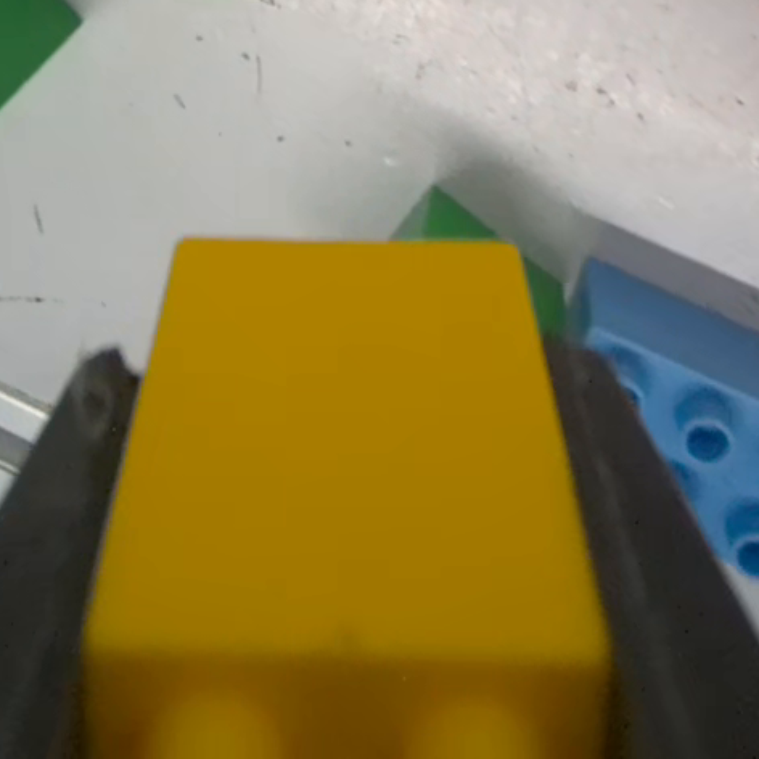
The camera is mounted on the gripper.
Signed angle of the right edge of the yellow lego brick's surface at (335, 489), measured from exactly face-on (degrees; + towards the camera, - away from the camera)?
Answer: -1
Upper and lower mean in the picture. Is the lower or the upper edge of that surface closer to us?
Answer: Lower
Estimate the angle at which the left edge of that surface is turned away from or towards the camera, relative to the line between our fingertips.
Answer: 1° towards
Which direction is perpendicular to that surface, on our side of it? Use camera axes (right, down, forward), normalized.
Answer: x=0.04, y=-0.72, z=-0.70
